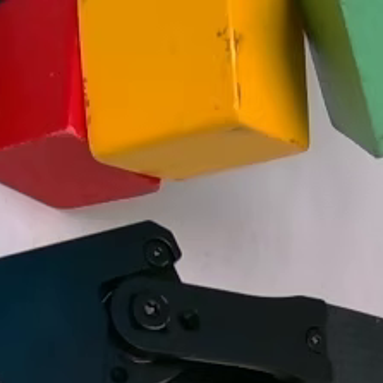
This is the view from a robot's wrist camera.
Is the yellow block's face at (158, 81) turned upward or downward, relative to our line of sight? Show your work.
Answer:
Normal (right, down, forward): [-0.53, -0.14, -0.84]
Result: Upward
